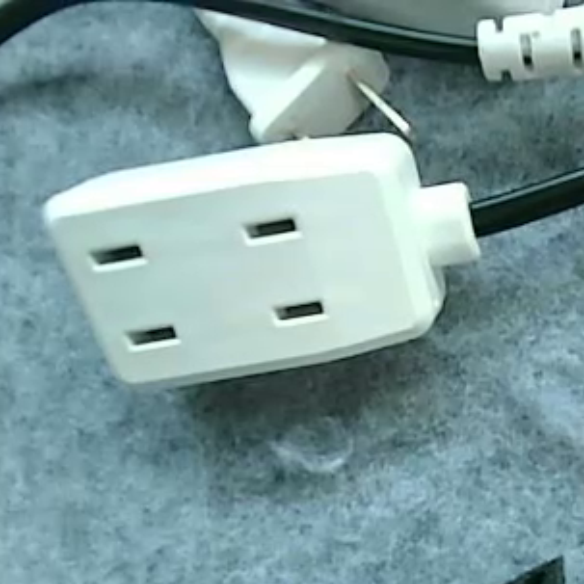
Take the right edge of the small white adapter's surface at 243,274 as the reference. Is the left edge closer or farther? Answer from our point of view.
Farther
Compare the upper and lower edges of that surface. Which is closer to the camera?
Upper
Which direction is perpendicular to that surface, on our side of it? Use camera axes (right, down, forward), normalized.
[-0.28, 0.31, -0.91]
